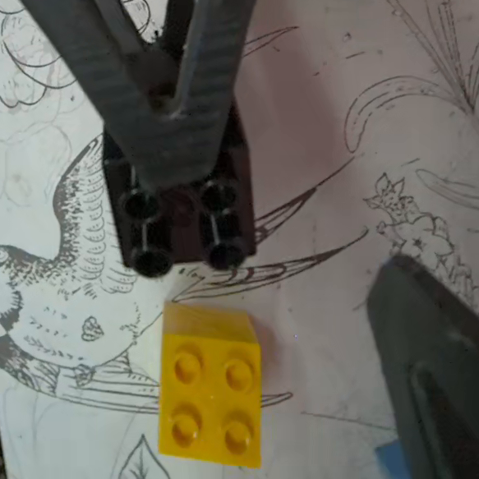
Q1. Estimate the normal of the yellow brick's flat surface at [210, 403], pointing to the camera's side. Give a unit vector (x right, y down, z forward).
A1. [0.12, 0.09, -0.99]

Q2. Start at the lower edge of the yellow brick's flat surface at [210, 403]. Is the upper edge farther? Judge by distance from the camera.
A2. No.

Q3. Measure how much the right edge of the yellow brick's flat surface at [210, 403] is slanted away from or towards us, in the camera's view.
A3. 4° away.

